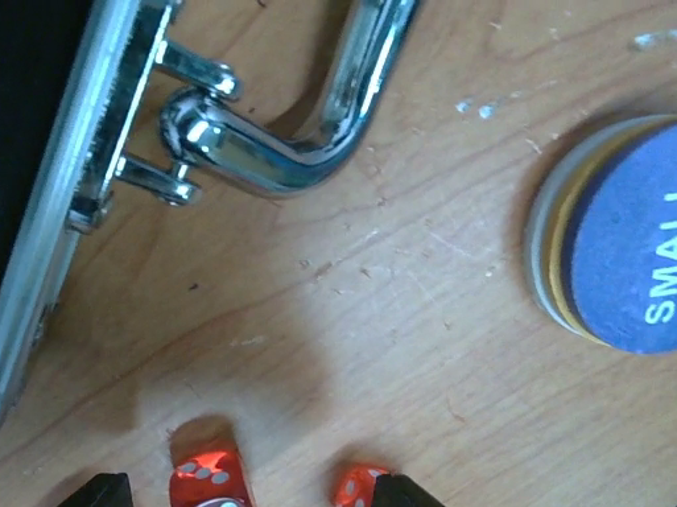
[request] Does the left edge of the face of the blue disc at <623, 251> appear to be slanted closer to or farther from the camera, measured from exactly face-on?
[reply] closer
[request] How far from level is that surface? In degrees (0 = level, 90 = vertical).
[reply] 3°
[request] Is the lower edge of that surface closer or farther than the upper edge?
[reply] farther
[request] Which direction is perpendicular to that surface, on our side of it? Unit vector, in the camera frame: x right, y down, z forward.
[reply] [0.25, 0.21, -0.95]
